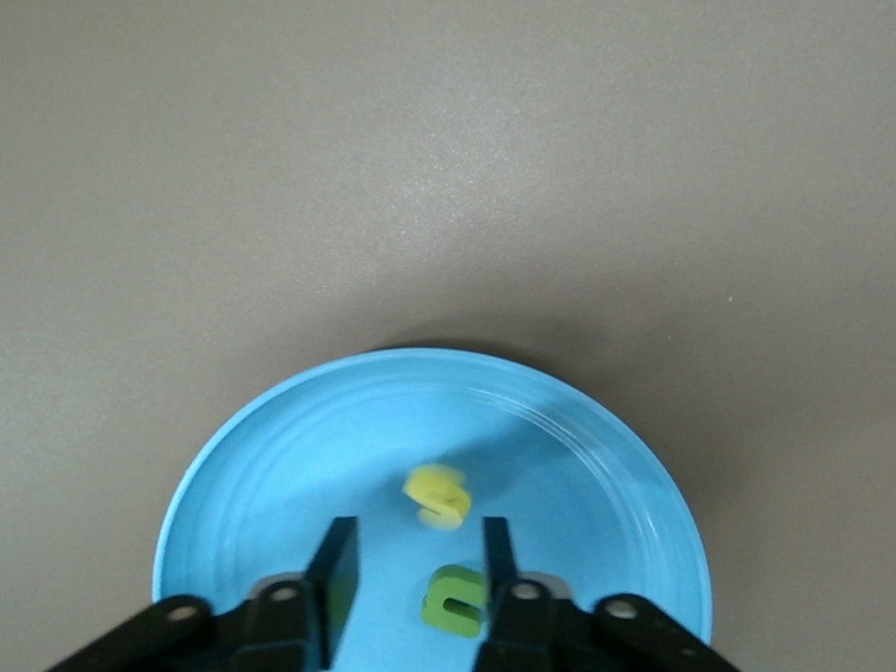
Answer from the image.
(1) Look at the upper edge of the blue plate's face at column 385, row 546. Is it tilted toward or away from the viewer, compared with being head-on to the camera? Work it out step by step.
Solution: Normal (right, down, forward): (-0.06, 0.16, -0.99)
Result: toward
